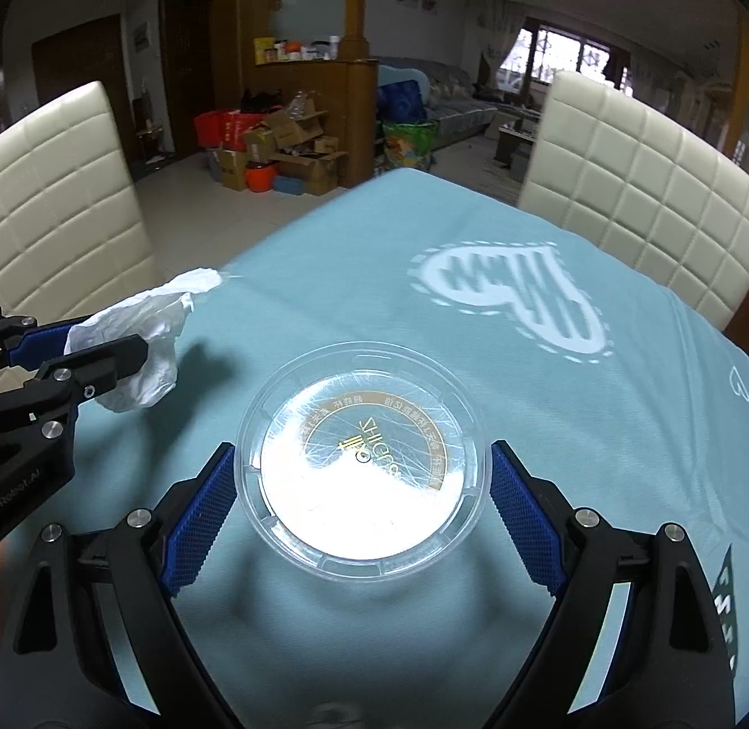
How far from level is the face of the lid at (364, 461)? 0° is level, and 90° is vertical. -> 9°
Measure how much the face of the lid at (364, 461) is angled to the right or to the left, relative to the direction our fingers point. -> 1° right
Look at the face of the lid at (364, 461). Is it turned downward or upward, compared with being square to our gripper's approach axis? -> Up
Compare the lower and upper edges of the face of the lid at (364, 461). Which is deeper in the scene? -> Upper
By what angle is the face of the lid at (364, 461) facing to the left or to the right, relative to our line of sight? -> 1° right
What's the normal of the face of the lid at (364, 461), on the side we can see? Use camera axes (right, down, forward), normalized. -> [0.05, -0.48, -0.88]
